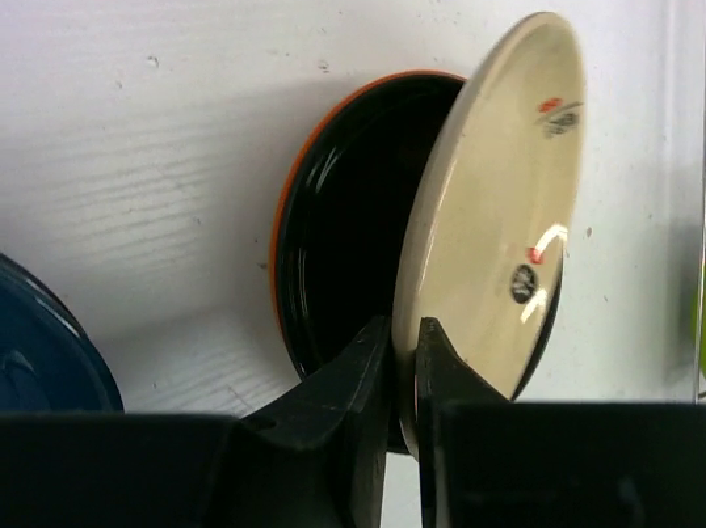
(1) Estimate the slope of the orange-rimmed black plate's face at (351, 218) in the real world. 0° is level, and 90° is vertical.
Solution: 1°
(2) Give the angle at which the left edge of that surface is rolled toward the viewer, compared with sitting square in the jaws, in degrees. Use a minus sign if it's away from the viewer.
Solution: 37
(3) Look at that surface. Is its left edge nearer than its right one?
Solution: yes
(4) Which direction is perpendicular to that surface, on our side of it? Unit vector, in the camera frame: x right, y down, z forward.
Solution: (0.48, 0.05, -0.87)
